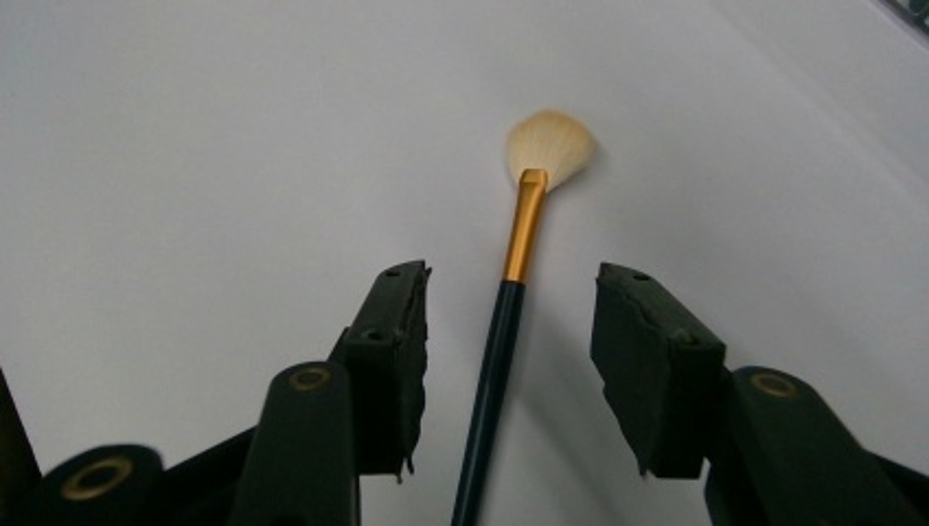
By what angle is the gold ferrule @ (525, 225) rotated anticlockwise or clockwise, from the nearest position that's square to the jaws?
Clockwise by 15 degrees.

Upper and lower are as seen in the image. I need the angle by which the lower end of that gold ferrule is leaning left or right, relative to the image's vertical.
Left by 12 degrees.

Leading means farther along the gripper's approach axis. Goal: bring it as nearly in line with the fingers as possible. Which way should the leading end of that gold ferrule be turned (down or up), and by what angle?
Turn it down by 59 degrees.

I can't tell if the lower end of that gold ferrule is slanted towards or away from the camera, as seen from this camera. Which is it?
Towards the camera.

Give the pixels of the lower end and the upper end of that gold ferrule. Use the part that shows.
(513, 281) and (537, 169)

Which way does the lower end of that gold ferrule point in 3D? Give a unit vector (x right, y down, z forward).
(-0.23, 0.95, -0.23)

